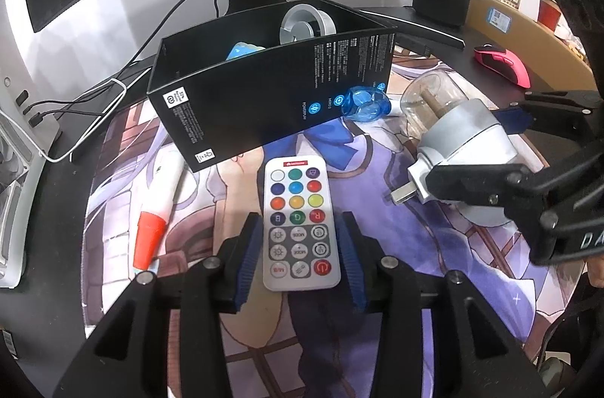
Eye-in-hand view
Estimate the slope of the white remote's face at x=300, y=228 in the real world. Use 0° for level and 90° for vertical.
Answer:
3 degrees
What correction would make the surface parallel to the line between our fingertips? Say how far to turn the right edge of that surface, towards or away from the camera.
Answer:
Turn it away from the camera by 3 degrees
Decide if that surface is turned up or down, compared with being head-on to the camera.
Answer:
Up
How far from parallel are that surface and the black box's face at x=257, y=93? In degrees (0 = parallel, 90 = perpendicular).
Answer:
87 degrees
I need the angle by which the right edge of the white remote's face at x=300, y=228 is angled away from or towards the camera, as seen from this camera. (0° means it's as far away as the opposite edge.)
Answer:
Towards the camera by 2 degrees
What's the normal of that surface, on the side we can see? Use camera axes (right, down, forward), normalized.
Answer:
x=-0.03, y=-0.44, z=-0.90
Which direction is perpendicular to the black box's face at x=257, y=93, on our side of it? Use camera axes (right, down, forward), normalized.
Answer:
x=0.43, y=0.78, z=-0.45
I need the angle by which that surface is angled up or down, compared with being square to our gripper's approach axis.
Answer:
Down by 34 degrees
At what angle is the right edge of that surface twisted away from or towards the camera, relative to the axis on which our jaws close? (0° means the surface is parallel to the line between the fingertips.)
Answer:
Away from the camera by 25 degrees
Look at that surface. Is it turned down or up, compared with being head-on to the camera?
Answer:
Down
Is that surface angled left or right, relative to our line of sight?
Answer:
Right
